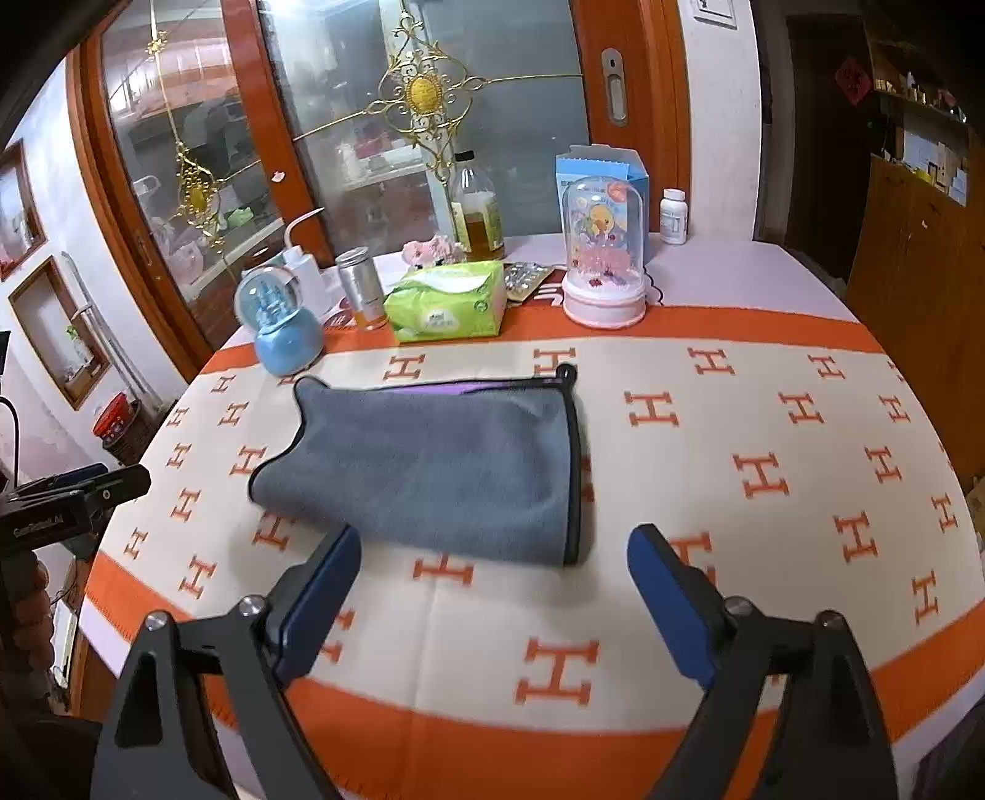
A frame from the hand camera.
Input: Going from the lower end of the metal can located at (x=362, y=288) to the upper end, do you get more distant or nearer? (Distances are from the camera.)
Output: Nearer.
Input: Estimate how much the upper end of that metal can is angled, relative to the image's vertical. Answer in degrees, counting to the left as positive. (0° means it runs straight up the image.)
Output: 15
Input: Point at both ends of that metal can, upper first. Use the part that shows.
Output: (x=352, y=248) and (x=373, y=328)
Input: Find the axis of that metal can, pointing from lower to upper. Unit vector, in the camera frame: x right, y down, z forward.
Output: [-0.11, -0.81, -0.57]
